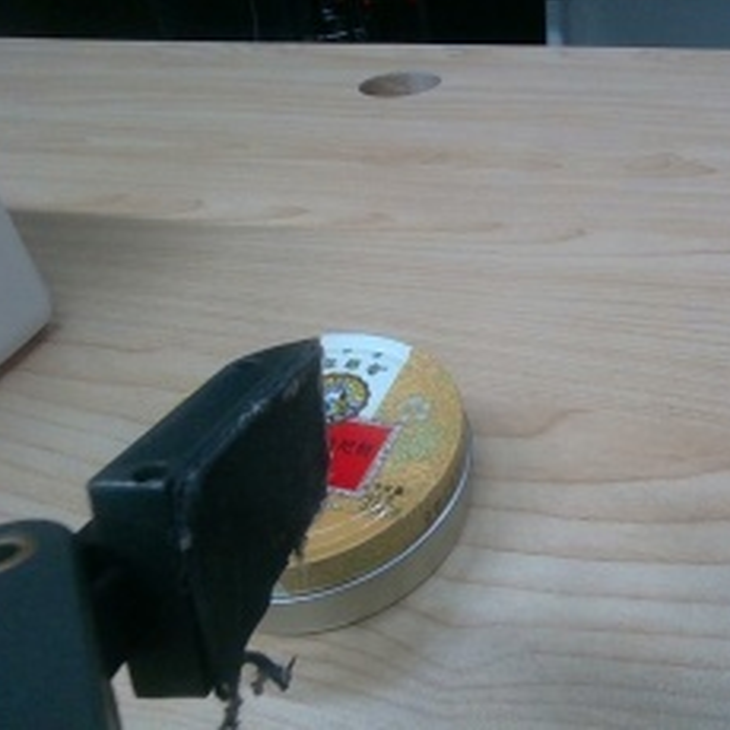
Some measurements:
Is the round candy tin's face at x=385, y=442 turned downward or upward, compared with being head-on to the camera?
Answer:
Up.
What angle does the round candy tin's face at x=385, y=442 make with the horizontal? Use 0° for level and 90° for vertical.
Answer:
1°.
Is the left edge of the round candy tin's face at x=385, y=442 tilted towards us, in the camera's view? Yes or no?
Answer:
No.
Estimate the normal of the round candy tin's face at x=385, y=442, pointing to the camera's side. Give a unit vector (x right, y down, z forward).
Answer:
(-0.20, -0.77, -0.60)
